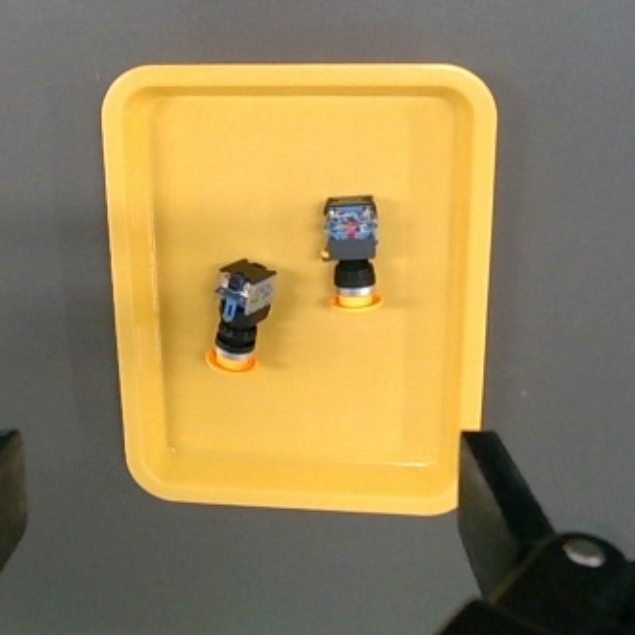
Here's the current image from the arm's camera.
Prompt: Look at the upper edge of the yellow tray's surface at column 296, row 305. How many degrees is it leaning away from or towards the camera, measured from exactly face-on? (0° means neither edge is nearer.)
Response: Towards the camera by 22°

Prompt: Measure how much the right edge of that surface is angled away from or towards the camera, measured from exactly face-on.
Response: Towards the camera by 5°

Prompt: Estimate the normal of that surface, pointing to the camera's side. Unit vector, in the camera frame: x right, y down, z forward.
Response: (-0.06, 0.38, -0.92)

